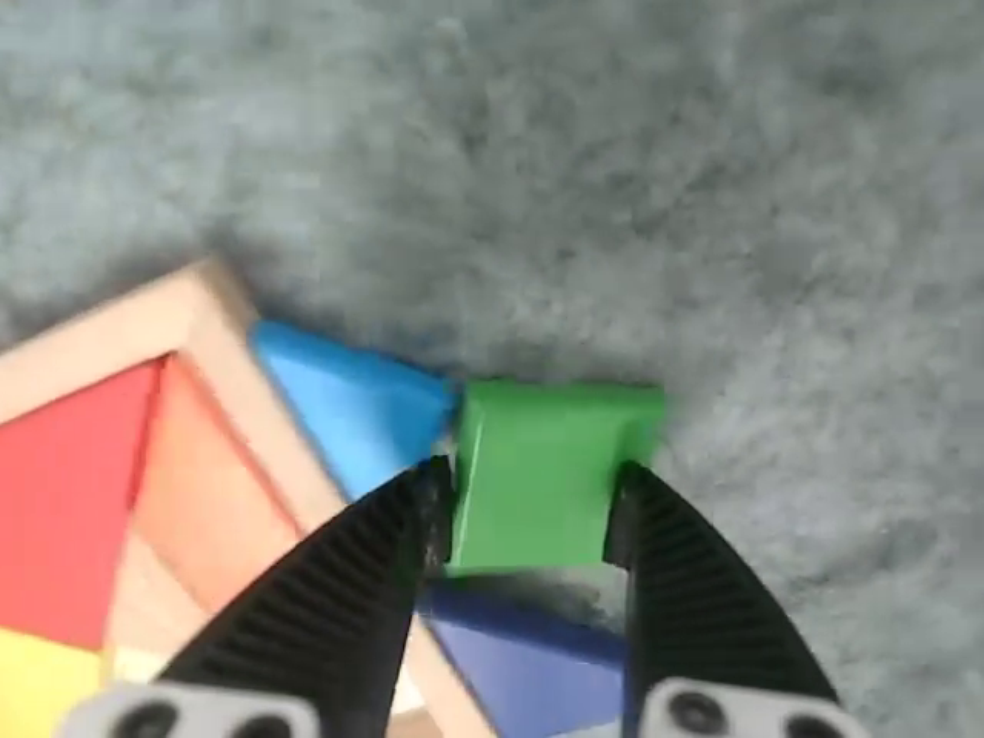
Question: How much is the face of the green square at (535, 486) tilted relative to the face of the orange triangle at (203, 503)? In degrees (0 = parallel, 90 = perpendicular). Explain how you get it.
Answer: Normal (right, down, forward): [0.15, 0.46, -0.88]
Other normal: [-0.05, 0.44, -0.90]
Result: 11 degrees

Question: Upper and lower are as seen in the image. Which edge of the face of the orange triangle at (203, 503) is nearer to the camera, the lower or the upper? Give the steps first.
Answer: Normal (right, down, forward): [-0.05, 0.44, -0.90]
Result: the upper edge

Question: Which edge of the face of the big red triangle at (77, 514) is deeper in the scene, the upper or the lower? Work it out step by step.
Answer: Normal (right, down, forward): [0.01, 0.45, -0.89]
Result: the lower edge

